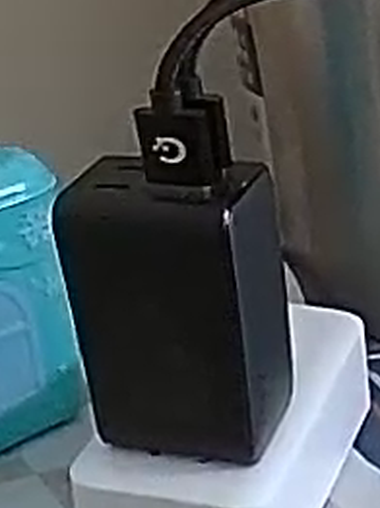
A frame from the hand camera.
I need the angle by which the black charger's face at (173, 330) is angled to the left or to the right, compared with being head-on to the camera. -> 17 degrees to the left.
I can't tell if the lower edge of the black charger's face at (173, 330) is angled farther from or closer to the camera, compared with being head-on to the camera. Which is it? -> Farther from the camera.
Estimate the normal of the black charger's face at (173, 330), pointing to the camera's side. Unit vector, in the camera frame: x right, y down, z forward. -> (-0.25, 0.40, -0.88)
